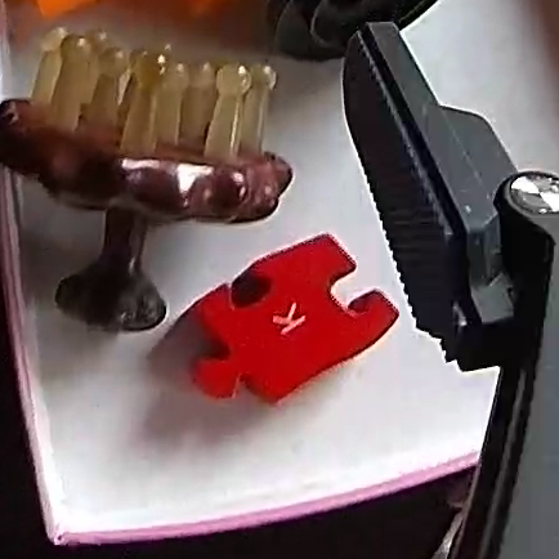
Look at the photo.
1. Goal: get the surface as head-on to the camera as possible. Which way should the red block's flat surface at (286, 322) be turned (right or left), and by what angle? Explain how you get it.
Normal (right, down, forward): x=0.23, y=-0.18, z=-0.96
Result: Turn it left by 14 degrees.
